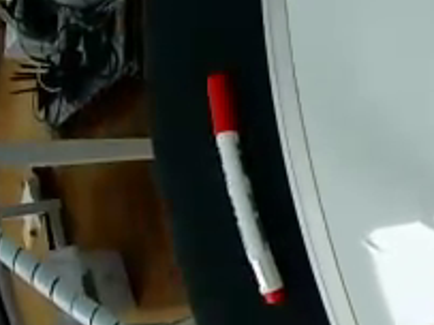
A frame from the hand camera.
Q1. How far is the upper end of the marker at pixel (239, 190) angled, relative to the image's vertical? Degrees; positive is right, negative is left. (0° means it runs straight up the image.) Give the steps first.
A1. Ends: upper (217, 73); lower (275, 304)
Result: -14

